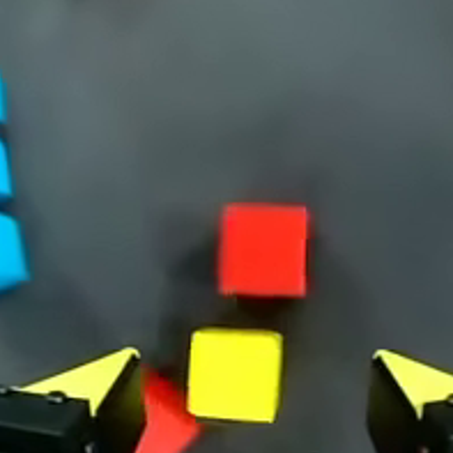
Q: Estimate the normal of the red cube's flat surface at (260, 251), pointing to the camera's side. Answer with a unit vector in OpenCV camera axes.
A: x=-0.16, y=-0.14, z=-0.98
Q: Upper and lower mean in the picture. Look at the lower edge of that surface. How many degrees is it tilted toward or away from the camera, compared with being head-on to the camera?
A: toward by 5 degrees
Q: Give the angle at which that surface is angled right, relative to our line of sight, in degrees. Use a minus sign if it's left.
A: -5
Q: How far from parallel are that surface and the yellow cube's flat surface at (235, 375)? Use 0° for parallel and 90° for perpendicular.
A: 1 degree
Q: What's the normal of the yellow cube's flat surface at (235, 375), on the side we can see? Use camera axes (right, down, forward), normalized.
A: x=-0.16, y=-0.16, z=-0.98
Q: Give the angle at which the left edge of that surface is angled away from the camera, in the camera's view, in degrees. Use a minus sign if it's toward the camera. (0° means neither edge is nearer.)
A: 8
